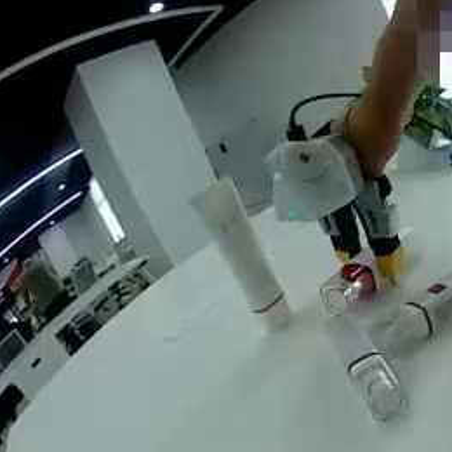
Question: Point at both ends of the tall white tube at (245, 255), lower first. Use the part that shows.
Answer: (282, 327) and (209, 183)

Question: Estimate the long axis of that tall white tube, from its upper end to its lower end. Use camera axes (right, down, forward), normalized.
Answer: (0.46, 0.89, 0.07)

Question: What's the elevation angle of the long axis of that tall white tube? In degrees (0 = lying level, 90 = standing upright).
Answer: 87 deg

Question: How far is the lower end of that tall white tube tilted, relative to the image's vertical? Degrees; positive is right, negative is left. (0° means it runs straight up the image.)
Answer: 27

